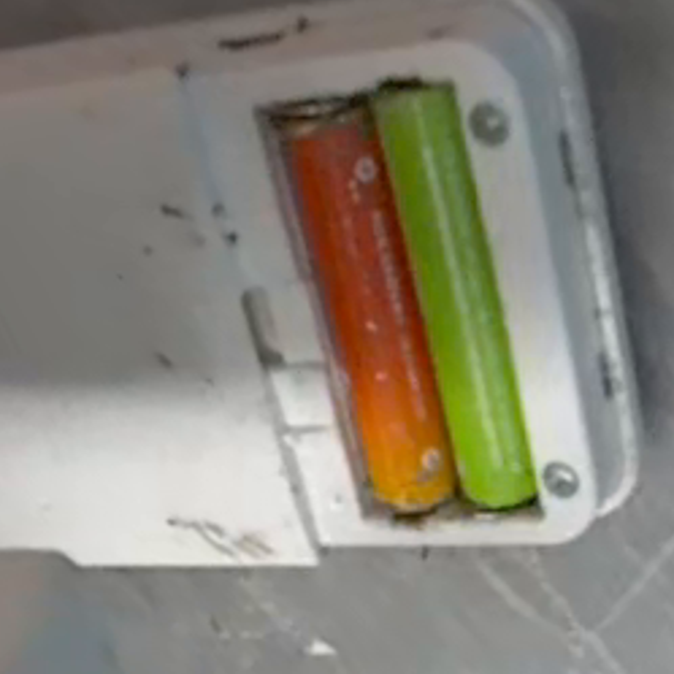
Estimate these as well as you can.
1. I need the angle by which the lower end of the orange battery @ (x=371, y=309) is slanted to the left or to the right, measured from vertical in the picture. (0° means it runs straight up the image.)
To the right by 12°.
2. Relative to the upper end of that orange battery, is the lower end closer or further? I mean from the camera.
Further.
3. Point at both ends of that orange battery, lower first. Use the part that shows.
(x=416, y=515) and (x=323, y=93)
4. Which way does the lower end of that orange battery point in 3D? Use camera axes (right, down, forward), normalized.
(0.23, 0.94, 0.27)
